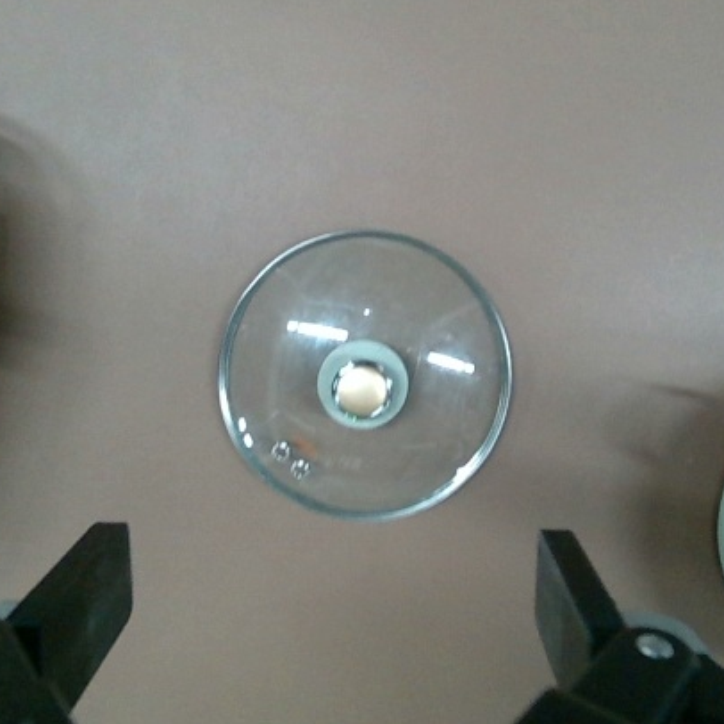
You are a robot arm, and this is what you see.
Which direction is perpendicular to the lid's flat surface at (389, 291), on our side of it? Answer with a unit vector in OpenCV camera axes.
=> x=-0.02, y=0.13, z=-0.99
